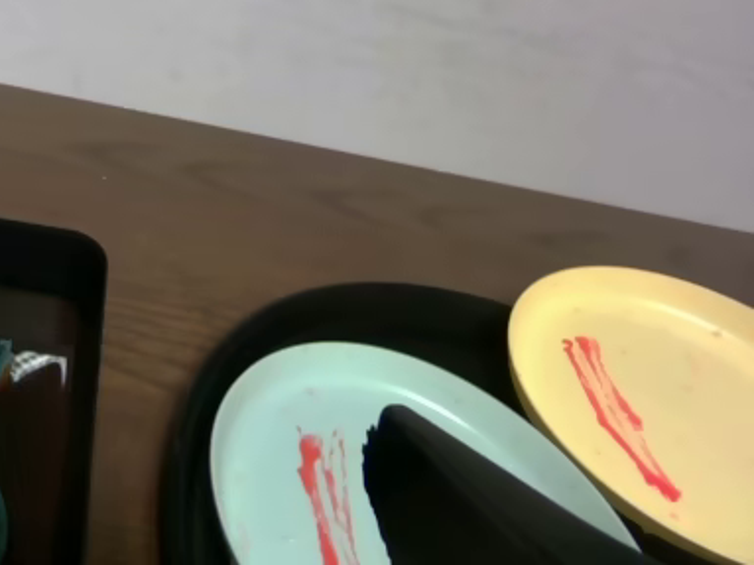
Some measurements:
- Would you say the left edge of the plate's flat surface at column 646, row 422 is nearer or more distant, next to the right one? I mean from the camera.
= Nearer
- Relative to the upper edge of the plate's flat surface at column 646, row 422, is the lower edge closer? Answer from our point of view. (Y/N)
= Y
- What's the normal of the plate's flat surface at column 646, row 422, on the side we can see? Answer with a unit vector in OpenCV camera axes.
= (0.31, -0.66, -0.69)
